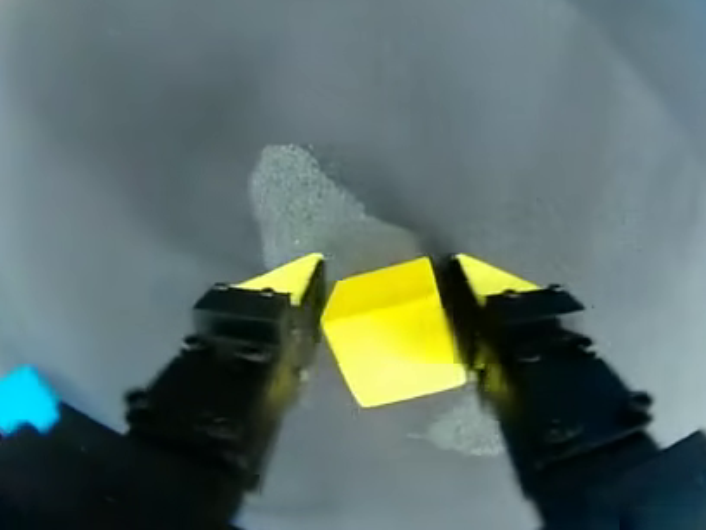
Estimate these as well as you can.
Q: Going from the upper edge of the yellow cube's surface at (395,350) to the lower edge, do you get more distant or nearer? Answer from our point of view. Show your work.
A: Normal (right, down, forward): (-0.09, 0.33, -0.94)
Result: more distant
